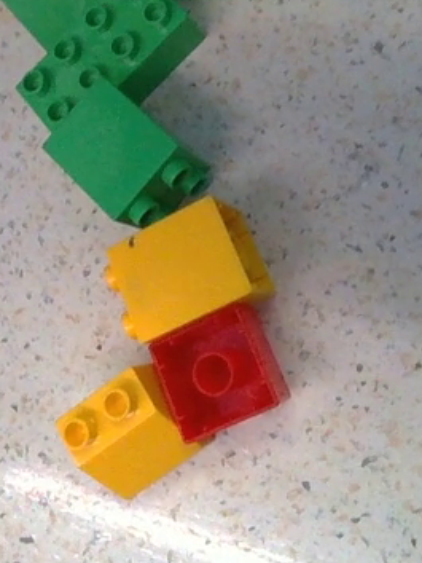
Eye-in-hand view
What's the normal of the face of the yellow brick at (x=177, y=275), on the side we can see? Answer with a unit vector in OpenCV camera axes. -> x=-0.30, y=-0.05, z=-0.95
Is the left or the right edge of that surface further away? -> left
